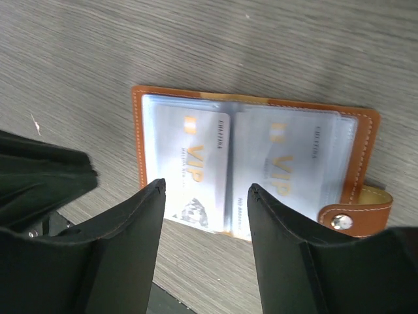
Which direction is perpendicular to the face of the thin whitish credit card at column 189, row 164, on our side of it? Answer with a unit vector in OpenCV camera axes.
(-0.40, 0.29, -0.87)
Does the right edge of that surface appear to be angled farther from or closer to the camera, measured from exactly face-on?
closer to the camera
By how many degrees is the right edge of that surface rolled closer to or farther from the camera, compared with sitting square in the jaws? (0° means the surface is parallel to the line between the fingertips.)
closer to the camera by 23 deg
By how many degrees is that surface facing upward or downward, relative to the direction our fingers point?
upward by 31 deg
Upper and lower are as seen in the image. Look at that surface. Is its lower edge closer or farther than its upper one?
farther
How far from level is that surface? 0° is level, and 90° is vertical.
3 deg
